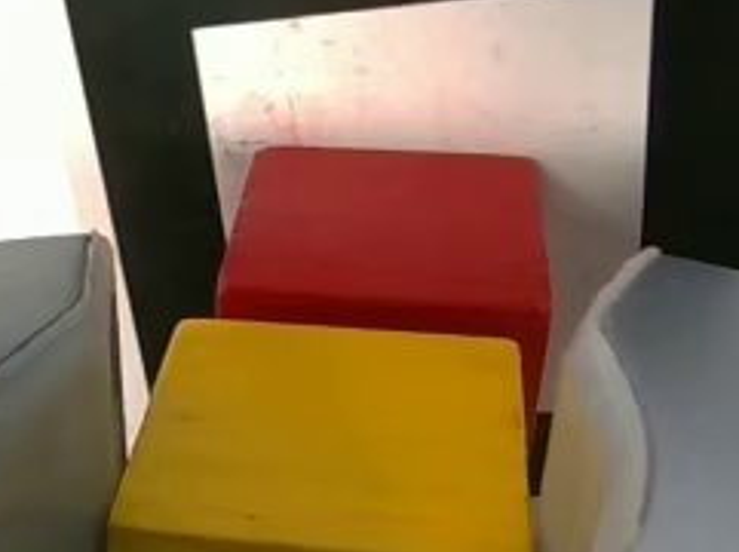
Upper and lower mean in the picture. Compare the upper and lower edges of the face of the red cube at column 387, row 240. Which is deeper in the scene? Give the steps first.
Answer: Normal (right, down, forward): (0.03, -0.84, -0.55)
Result: Upper.
